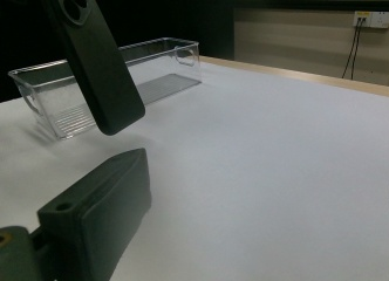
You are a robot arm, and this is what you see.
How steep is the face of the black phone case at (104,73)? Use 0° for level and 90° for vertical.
73 degrees
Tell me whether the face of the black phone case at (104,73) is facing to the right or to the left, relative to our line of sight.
Right
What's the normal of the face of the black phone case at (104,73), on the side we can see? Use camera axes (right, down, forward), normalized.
[0.84, -0.18, -0.51]
